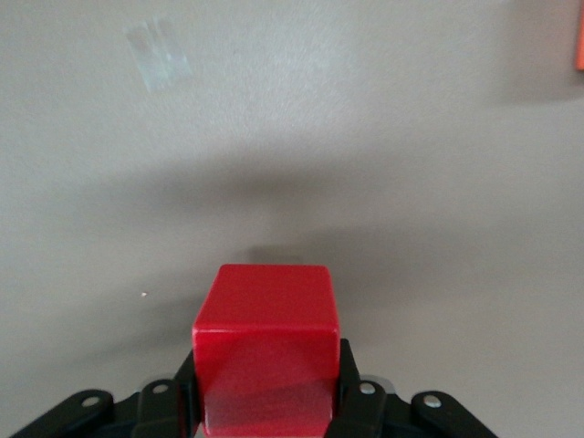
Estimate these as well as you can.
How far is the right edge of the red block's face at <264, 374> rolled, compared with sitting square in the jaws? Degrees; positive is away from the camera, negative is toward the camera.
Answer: 0
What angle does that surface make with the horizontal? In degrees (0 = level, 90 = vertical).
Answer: 6°
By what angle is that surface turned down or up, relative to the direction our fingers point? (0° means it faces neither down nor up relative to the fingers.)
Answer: 8° down
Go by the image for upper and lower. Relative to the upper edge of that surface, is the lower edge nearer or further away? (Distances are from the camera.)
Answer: further away
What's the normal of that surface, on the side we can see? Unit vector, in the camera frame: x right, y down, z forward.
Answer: x=-0.01, y=0.21, z=-0.98
